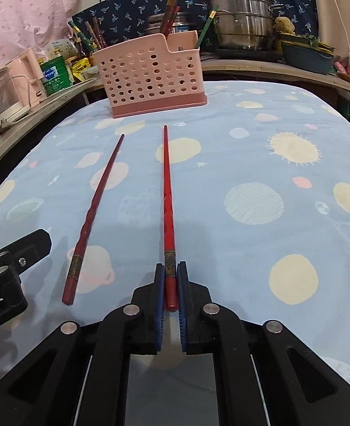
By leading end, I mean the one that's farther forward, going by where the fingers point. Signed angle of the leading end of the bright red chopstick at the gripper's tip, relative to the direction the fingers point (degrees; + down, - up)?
-34
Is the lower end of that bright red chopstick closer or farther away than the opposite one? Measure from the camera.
closer
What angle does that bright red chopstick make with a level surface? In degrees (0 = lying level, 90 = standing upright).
1 deg
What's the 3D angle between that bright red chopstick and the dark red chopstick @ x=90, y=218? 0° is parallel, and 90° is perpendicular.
4 deg
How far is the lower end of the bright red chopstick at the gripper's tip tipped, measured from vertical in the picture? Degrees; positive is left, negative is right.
-2
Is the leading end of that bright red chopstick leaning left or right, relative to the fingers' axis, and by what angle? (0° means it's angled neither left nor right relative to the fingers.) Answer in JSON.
{"direction": "left", "degrees": 3}
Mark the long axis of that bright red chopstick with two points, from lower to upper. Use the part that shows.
x=171, y=312 and x=165, y=125
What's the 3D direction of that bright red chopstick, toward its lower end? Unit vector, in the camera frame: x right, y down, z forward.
x=0.05, y=0.73, z=-0.69
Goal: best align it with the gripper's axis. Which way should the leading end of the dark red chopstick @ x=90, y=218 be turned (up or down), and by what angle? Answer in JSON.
{"turn": "down", "degrees": 36}
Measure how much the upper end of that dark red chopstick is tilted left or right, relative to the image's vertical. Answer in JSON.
{"direction": "right", "degrees": 18}
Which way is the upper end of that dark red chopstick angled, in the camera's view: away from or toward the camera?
away
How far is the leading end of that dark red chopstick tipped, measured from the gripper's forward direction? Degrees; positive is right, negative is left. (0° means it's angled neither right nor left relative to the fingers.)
1
